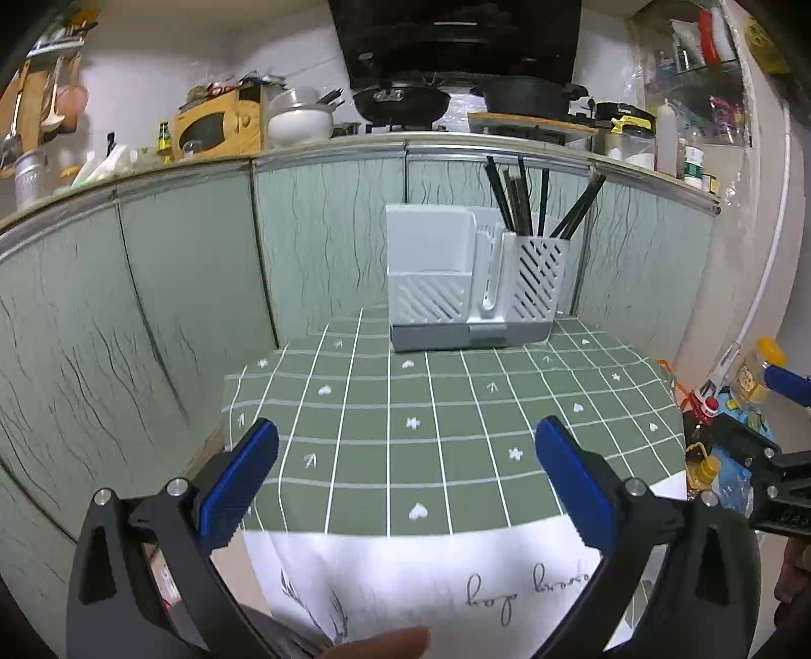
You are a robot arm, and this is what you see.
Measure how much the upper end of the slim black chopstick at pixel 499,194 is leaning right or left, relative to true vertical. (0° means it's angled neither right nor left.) left by 22°
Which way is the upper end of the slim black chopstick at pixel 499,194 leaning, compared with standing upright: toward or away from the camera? toward
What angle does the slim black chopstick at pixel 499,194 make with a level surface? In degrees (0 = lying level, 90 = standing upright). 66°
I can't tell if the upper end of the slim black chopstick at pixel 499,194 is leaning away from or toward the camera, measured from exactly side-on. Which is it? toward
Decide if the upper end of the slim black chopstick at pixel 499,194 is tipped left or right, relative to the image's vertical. left
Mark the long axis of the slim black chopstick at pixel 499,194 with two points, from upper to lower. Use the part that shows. 486,157 and 511,232
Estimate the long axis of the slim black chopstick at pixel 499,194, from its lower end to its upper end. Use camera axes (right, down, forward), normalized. (-0.40, -0.75, -0.53)
